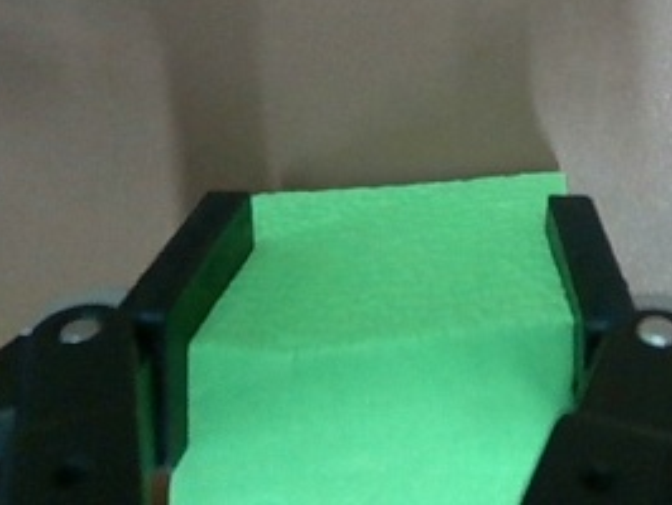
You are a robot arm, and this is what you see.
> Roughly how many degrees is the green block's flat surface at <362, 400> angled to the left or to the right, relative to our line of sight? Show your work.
Normal (right, down, forward): x=-0.07, y=0.41, z=-0.91
Result: 3° left
